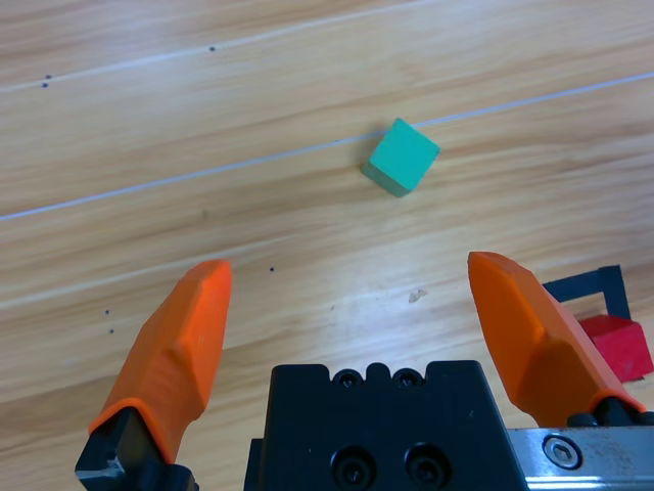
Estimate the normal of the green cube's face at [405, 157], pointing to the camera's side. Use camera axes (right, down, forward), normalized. [0.03, -0.01, -1.00]
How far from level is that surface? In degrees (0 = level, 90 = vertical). 1 degree.
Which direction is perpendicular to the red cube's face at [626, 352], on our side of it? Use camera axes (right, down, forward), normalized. [0.08, -0.02, -1.00]
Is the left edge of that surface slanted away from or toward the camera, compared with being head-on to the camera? Toward.
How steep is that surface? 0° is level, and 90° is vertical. 2 degrees.
